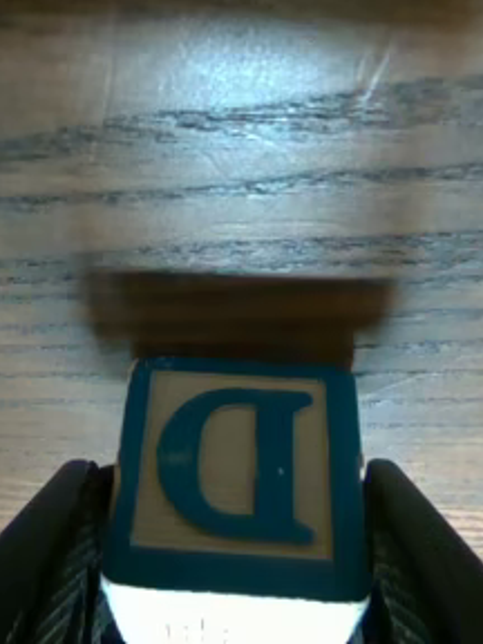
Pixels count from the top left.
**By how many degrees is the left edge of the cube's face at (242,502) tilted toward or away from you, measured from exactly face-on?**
2 degrees toward

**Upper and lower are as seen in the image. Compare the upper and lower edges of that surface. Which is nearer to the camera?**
lower

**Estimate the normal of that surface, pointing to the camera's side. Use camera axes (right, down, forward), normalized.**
[0.03, -0.49, -0.87]

